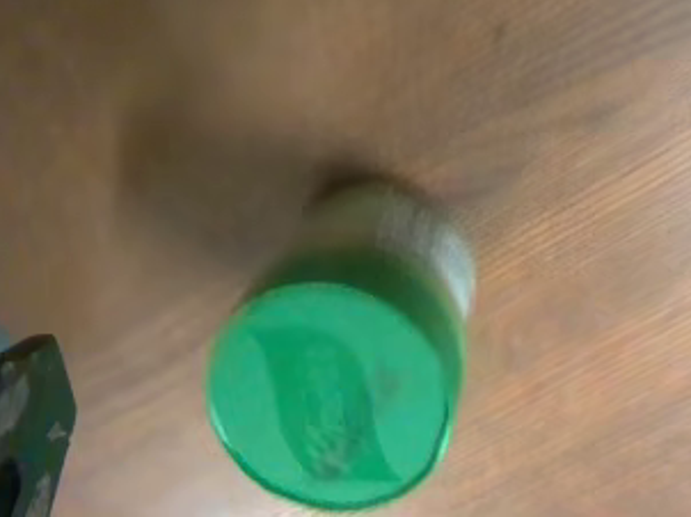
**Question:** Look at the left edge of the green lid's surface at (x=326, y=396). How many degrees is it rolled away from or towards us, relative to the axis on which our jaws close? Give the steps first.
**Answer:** Normal (right, down, forward): [-0.18, 0.38, -0.91]
Line between the fingertips: [0.99, 0.02, -0.13]
Result: Away from us by 3 degrees.

